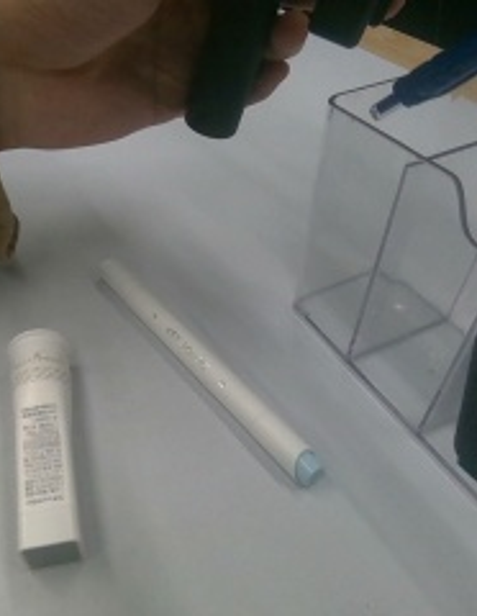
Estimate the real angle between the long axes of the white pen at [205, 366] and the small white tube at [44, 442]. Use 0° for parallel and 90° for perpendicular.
24 deg

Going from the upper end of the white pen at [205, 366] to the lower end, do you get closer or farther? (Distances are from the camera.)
Closer

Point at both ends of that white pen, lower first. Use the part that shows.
[316, 479] and [102, 264]

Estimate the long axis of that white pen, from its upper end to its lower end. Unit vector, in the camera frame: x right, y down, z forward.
[0.65, 0.56, -0.52]

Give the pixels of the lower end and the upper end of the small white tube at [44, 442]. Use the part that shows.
[51, 565] and [38, 329]

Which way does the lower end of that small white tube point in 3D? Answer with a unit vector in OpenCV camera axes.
[0.28, 0.71, -0.64]

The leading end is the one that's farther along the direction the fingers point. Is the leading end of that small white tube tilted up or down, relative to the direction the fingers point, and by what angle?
Up by 28 deg

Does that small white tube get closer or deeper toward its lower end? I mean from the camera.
Closer

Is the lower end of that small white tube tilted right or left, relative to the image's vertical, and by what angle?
Right by 3 deg

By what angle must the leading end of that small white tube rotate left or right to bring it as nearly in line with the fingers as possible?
Turn it right by 9 deg

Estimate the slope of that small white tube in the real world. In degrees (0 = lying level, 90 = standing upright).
3 deg

